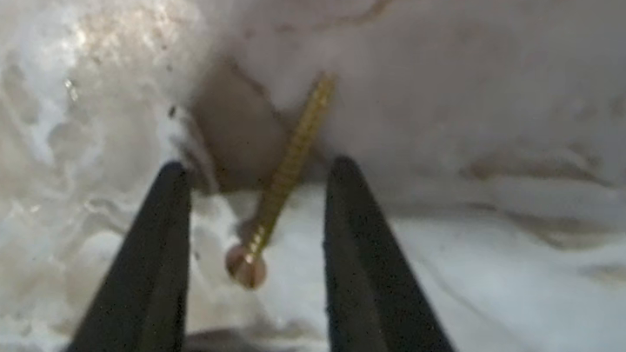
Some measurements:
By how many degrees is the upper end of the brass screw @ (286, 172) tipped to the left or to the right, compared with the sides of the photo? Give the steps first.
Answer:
Ends: upper (330, 76); lower (236, 281)
Result: 25 deg right
